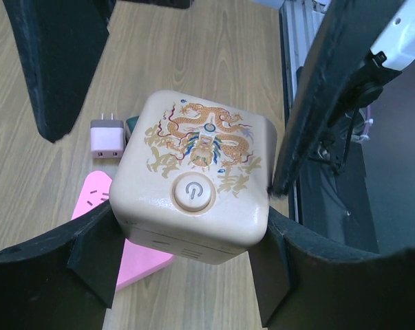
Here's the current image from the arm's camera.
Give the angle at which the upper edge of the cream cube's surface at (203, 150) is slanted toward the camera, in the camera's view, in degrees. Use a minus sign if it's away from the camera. -30
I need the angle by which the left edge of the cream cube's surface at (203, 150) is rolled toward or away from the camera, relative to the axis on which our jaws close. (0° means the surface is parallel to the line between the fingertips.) 7° toward the camera
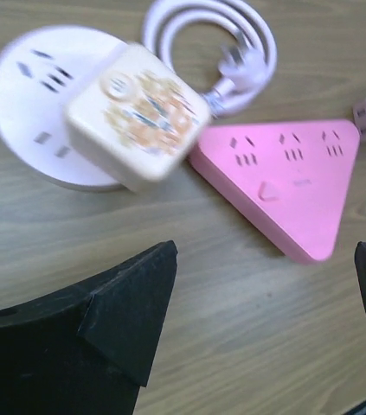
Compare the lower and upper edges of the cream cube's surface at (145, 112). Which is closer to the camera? the lower edge
